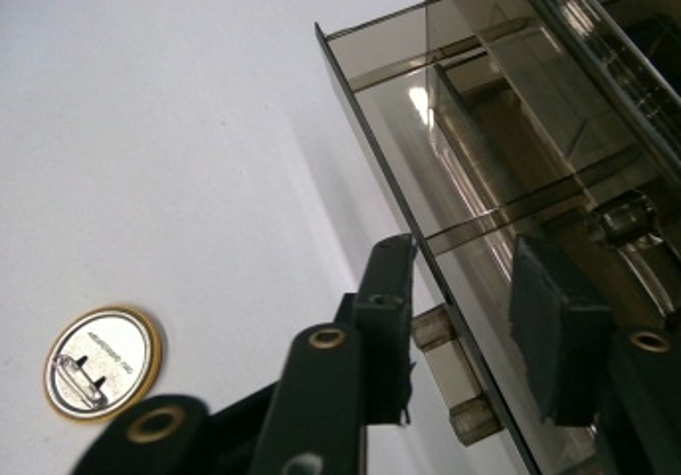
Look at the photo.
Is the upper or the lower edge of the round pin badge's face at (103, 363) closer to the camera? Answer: Lower
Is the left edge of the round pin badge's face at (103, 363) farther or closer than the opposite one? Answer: Farther
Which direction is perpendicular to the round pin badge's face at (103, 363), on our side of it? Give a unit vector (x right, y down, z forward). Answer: [-0.24, -0.37, -0.90]
